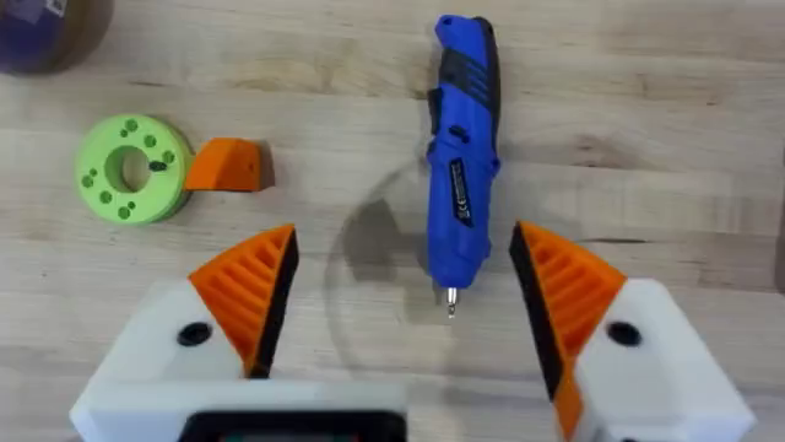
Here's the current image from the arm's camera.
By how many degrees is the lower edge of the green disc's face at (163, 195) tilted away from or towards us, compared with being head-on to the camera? 0 deg.
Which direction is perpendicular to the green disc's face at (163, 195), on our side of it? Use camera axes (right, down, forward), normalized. x=-0.05, y=0.05, z=-1.00
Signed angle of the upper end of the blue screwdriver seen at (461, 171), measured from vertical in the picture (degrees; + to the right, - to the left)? 4
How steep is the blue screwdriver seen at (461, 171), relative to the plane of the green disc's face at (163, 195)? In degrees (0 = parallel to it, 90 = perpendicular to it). 2 deg.
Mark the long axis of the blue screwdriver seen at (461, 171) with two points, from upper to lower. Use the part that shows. (473, 15) and (450, 317)
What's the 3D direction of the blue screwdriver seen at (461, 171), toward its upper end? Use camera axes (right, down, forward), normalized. x=0.07, y=-1.00, z=-0.02
